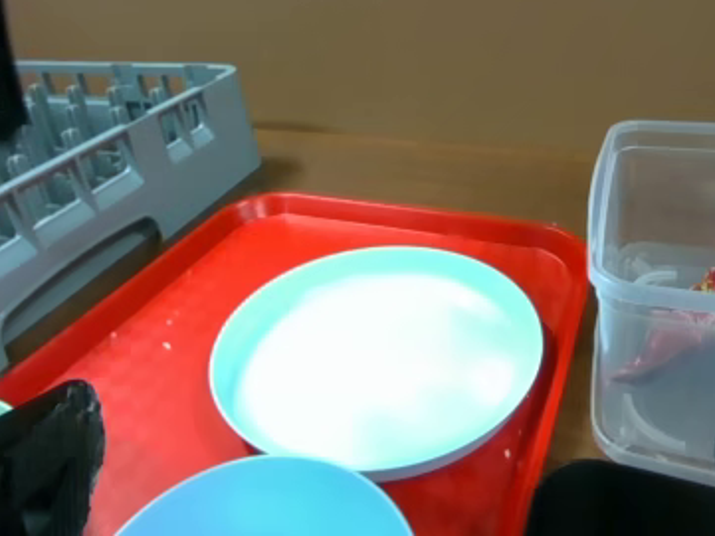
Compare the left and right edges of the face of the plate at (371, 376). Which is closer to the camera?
the right edge
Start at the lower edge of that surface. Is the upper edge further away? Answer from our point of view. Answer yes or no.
yes
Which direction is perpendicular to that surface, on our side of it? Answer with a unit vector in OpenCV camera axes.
[-0.12, -0.82, -0.56]
